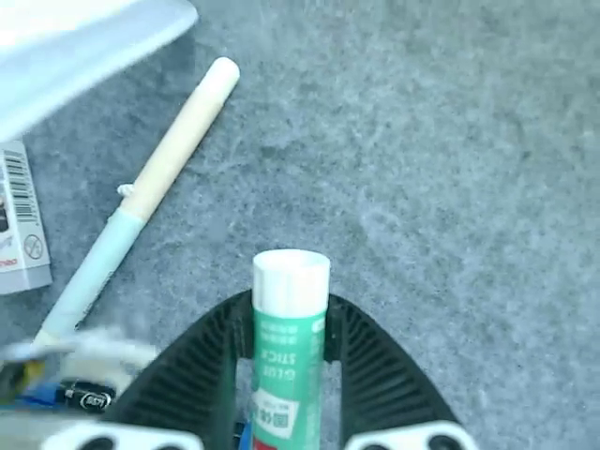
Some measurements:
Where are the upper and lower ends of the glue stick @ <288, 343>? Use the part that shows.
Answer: <292, 251> and <285, 449>
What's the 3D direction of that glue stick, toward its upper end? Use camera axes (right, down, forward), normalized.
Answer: (0.04, -1.00, -0.06)
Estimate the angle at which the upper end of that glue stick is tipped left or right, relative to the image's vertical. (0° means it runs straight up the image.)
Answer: right by 2°
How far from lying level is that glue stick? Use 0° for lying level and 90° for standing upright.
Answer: 3°
